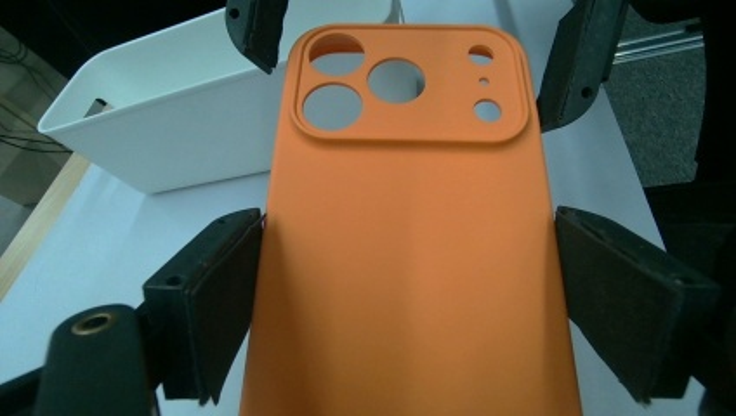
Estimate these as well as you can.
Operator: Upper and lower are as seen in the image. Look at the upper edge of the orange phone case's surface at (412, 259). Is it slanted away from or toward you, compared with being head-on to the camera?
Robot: Away
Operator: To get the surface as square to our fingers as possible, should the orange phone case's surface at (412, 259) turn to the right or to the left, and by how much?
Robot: Turn it 1° right
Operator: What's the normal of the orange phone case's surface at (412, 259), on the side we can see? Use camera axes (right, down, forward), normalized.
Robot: (-0.02, -0.34, -0.94)
